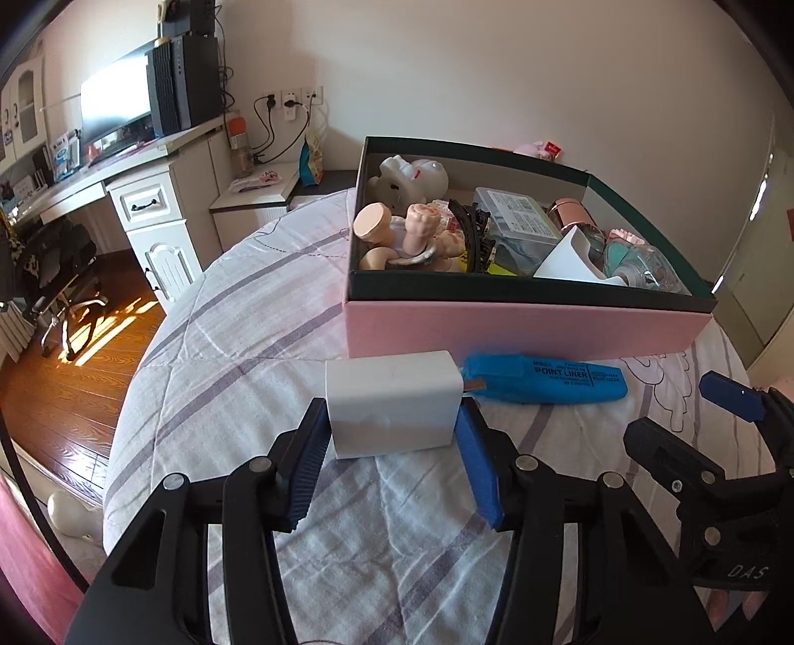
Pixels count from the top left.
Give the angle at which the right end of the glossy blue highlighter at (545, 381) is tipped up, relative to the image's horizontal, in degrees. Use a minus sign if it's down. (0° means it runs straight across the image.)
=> -5
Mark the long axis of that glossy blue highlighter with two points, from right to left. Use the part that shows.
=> (628, 387) and (461, 373)
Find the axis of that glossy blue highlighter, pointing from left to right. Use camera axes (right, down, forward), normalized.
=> [0.99, 0.13, 0.04]
